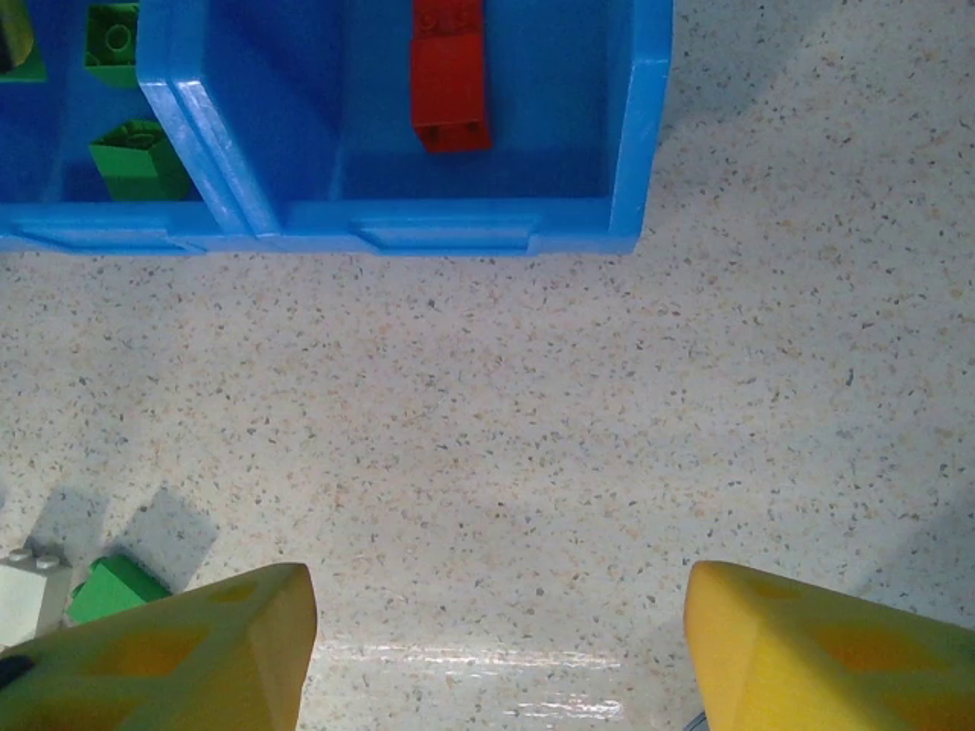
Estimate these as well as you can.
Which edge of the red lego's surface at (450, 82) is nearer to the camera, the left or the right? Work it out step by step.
Normal (right, down, forward): [-0.09, -0.05, -0.99]
Result: right

